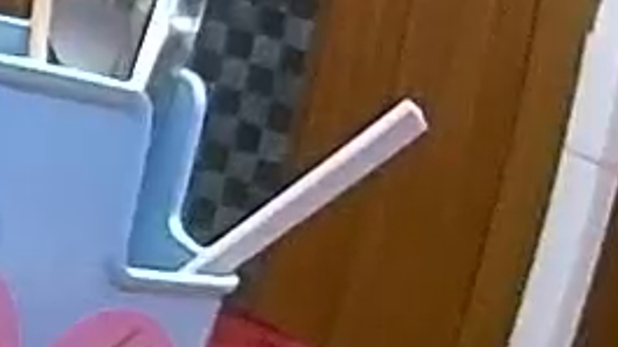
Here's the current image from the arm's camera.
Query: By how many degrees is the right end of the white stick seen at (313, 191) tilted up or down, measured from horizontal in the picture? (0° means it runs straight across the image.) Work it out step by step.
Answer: Ends: right (421, 109); left (202, 272)
Result: 37 degrees up
